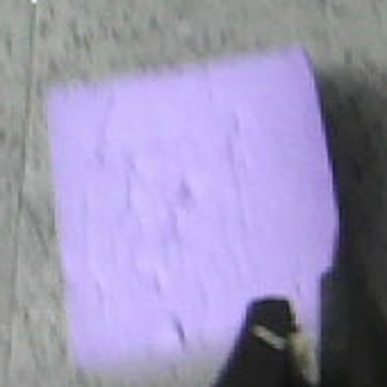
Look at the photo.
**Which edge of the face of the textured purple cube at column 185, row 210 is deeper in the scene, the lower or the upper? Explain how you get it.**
Normal (right, down, forward): (-0.11, -0.19, -0.97)
Result: the upper edge

